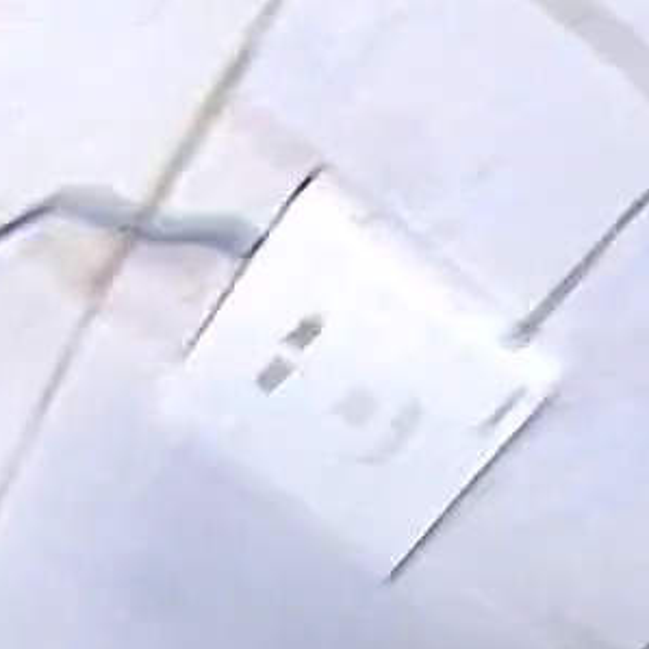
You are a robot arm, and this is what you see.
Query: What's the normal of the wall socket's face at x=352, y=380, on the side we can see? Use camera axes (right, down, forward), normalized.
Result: x=-0.37, y=0.48, z=-0.80
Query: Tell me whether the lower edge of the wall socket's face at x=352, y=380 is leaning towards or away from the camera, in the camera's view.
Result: away
